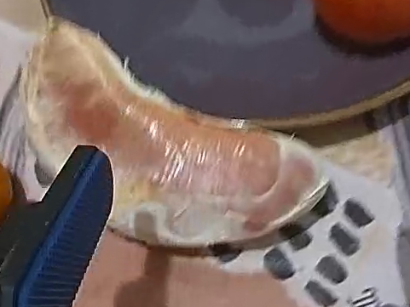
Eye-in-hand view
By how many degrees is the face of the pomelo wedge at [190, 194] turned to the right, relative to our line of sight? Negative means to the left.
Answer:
-16
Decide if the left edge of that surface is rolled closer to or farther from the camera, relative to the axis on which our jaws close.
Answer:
farther
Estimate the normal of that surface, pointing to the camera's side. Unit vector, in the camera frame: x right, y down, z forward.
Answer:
(-0.25, -0.08, -0.97)
